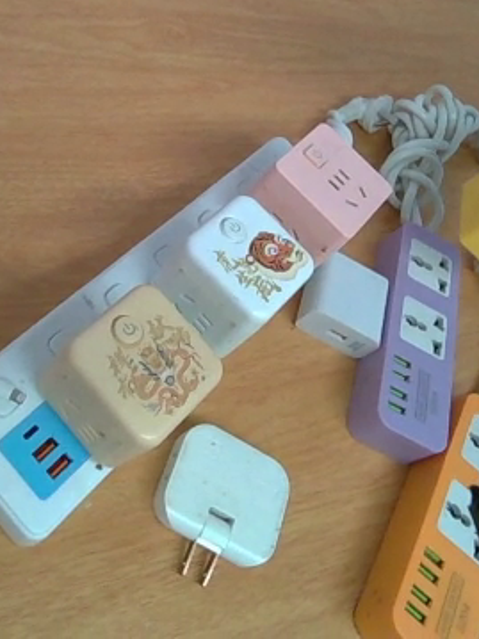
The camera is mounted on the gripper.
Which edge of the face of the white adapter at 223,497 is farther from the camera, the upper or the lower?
upper

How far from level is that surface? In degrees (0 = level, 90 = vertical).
1°

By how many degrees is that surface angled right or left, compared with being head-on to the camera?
25° right

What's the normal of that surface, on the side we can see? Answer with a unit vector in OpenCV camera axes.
[0.44, -0.37, -0.82]

